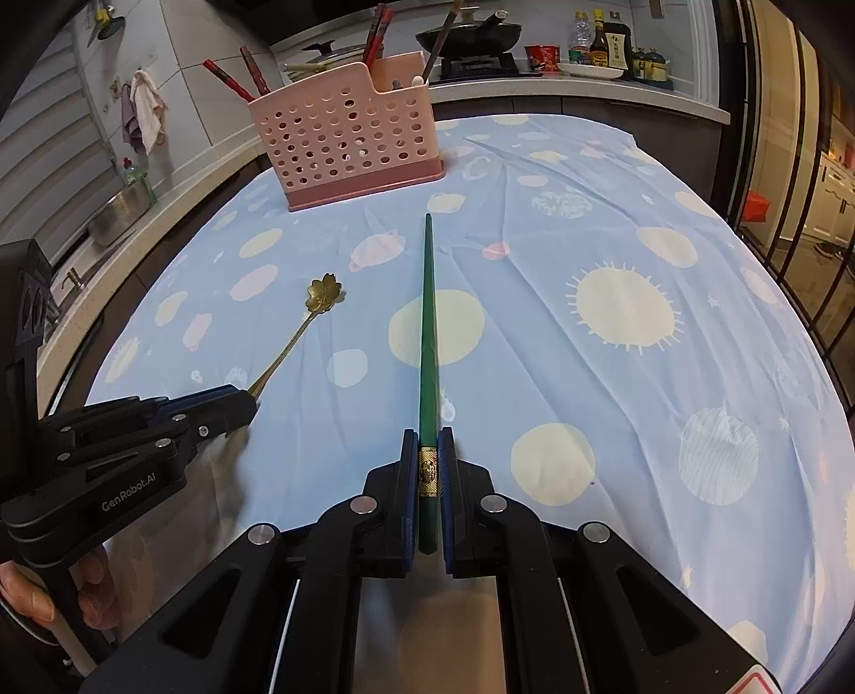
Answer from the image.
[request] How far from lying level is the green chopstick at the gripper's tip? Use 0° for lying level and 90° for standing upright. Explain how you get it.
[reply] Ends: upper (428, 213); lower (429, 553)
Axis, lower to upper (right, down, forward): (0.00, -0.72, 0.69)
Up: (-0.19, -0.63, -0.75)
Result: 4°
